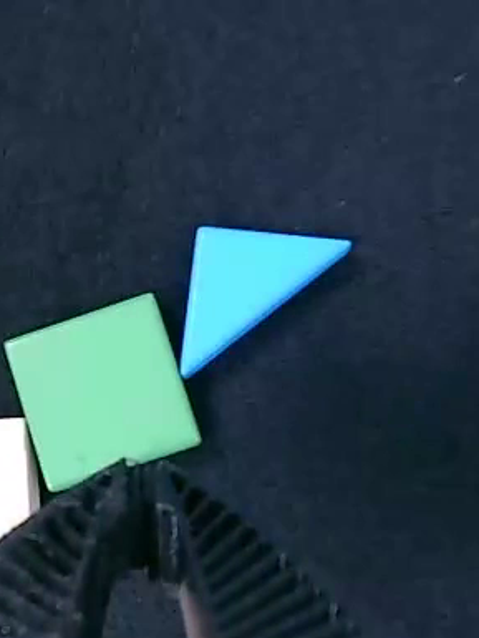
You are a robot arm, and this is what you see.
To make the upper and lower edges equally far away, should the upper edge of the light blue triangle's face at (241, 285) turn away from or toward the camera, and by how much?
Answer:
turn it toward the camera by 12 deg
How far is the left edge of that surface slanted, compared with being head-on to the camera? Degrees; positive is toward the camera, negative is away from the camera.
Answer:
0
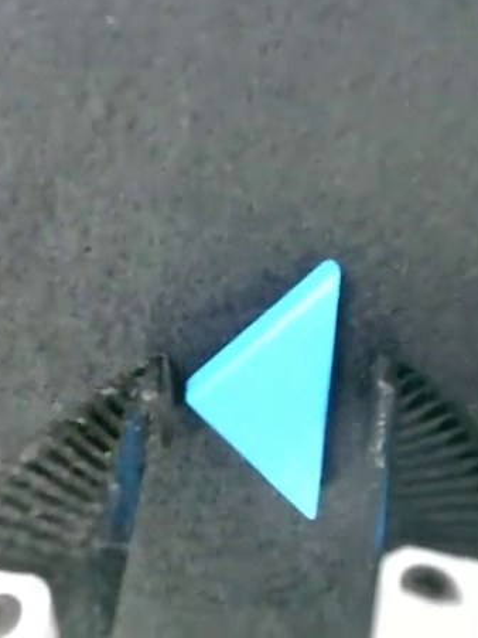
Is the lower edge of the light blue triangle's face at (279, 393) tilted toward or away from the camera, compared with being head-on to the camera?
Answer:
away from the camera
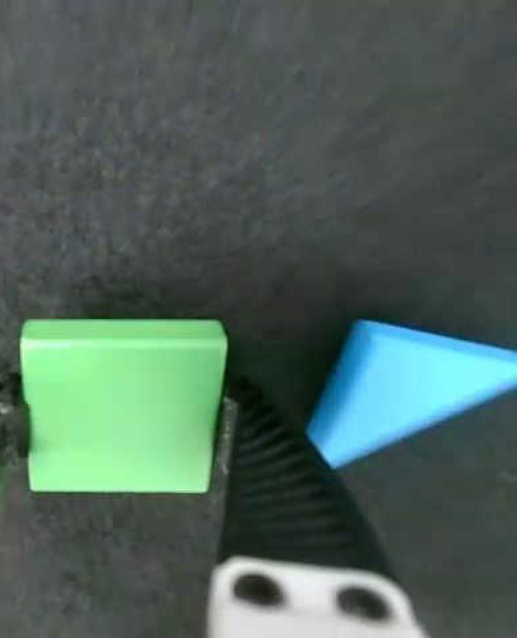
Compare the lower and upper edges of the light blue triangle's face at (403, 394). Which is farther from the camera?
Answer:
the lower edge
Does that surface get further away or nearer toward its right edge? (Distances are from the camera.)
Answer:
further away
